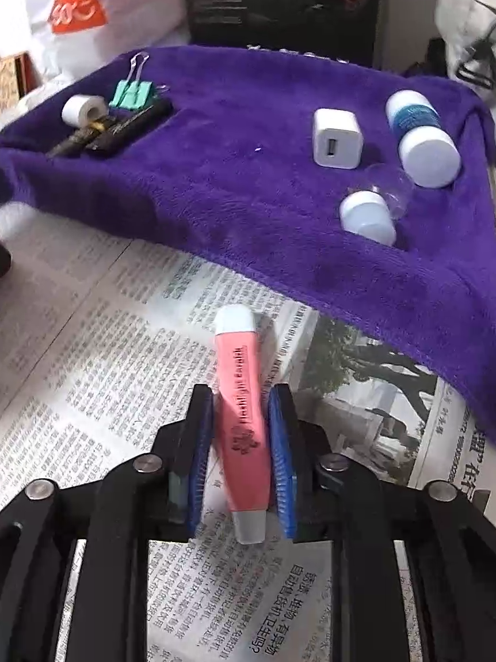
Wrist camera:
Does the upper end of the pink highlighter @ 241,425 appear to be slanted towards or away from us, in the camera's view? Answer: Away
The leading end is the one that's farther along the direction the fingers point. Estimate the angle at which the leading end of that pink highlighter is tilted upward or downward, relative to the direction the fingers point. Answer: 47° up
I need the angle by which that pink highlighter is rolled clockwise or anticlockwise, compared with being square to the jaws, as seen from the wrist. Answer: 5° anticlockwise
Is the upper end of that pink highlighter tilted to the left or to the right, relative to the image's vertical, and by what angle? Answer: 4° left
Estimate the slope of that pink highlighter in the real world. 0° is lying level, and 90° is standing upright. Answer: 6°
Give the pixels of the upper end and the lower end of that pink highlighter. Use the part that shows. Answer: 234,305 and 250,544
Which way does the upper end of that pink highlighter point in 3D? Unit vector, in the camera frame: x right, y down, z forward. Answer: x=-0.07, y=-0.91, z=0.41
